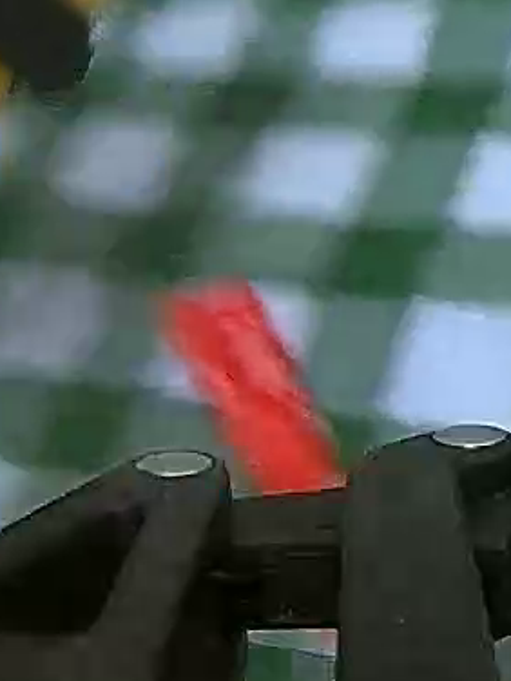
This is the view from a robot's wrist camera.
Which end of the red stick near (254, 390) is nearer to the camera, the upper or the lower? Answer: lower
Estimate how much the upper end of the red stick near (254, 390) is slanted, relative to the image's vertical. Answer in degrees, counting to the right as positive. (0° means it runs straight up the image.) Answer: -29
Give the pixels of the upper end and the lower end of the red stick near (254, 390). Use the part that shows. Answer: (194, 279) and (317, 499)
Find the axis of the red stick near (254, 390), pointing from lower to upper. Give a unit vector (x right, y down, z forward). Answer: x=-0.34, y=-0.59, z=0.74
